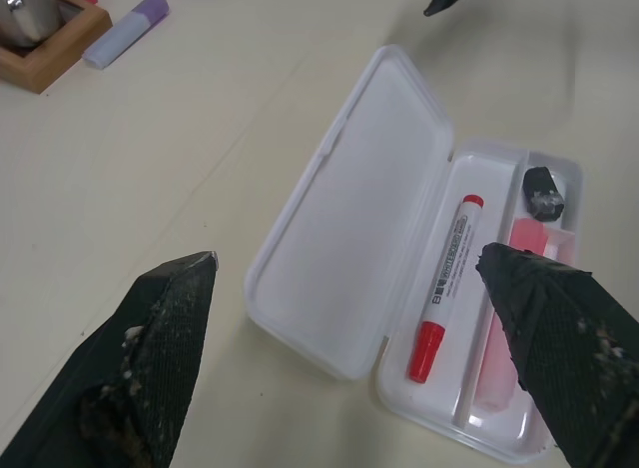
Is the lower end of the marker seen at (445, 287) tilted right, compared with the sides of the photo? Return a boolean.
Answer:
False
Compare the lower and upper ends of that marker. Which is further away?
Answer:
Upper.
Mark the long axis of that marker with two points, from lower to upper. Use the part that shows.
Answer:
(415, 381) and (475, 194)
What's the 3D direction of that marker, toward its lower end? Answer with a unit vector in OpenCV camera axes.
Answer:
x=-0.42, y=0.79, z=-0.45
